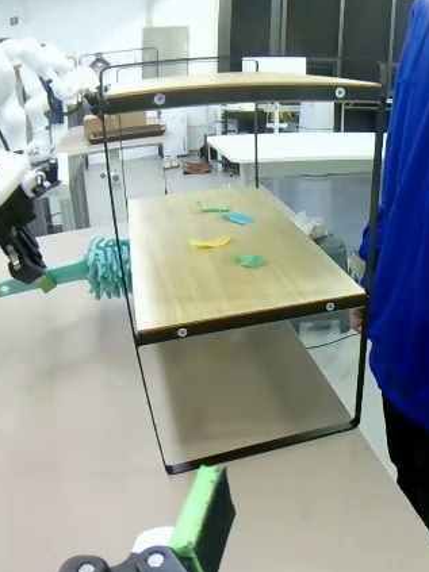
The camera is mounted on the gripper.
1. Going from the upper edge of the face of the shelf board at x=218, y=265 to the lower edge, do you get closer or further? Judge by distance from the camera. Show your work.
Normal (right, down, forward): [-0.08, -0.90, -0.44]
Result: closer
